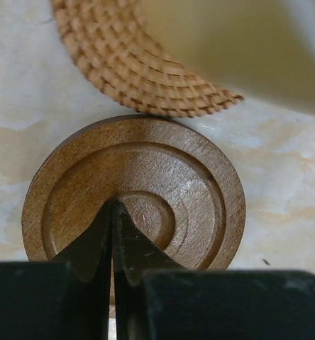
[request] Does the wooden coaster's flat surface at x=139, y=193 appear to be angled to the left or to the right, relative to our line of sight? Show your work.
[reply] Normal (right, down, forward): x=0.19, y=0.30, z=-0.94
Result: right
